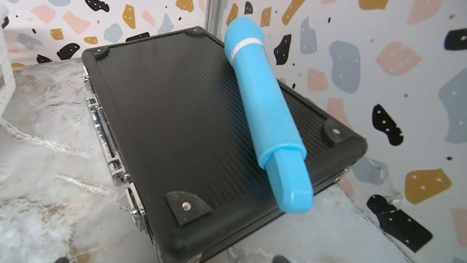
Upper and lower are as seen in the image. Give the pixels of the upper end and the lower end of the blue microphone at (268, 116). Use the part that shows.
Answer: (236, 18) and (300, 214)
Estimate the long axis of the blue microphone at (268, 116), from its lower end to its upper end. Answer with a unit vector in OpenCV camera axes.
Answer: [-0.15, -0.75, 0.64]
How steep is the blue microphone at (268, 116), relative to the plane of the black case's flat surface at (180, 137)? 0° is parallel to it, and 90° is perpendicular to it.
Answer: 5 deg
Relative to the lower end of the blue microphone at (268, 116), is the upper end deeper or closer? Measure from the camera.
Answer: Deeper
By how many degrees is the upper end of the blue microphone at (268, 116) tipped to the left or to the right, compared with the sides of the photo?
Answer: 18 deg left
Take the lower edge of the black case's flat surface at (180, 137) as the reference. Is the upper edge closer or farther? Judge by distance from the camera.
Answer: Farther
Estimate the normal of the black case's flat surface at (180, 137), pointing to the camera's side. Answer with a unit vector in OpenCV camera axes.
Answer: [0.21, -0.73, -0.65]
